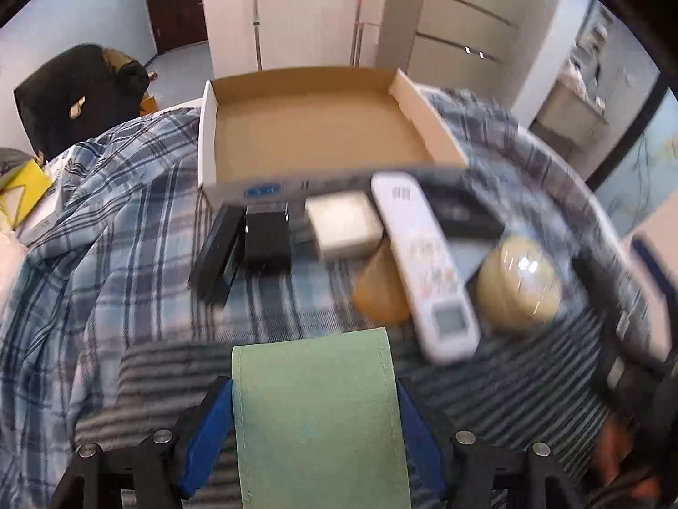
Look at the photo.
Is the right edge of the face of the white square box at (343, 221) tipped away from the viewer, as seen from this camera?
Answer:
yes
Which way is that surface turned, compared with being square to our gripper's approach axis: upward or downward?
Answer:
upward
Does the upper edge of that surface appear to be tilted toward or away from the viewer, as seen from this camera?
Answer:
away from the viewer
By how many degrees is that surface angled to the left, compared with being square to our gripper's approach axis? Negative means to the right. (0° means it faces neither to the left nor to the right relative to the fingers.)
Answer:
-2
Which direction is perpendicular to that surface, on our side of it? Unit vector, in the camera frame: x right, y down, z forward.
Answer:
[0.13, -0.51, -0.85]
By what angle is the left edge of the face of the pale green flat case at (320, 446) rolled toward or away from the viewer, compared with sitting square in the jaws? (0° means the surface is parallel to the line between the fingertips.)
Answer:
4° away from the viewer
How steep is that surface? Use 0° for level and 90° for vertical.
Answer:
7°
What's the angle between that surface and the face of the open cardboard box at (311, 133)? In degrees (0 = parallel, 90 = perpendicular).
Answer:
14°
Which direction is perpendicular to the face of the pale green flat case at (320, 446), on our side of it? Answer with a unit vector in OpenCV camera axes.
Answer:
[0.02, -0.61, -0.79]
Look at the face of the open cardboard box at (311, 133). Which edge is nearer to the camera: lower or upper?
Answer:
the lower edge
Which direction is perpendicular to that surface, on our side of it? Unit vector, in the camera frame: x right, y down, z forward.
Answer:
[0.15, -0.43, -0.89]
